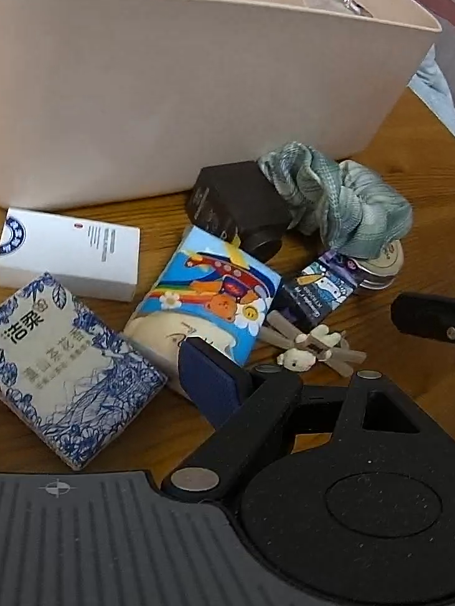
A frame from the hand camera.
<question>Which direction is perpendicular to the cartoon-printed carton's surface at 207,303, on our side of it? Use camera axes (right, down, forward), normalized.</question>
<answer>[0.34, -0.50, -0.80]</answer>
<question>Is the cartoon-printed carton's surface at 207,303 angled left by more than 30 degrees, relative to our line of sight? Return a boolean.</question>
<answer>False</answer>
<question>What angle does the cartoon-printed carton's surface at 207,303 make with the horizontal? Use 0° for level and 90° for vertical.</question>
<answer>1 degree.</answer>
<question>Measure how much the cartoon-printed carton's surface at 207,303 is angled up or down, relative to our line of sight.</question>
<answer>Up by 31 degrees.</answer>
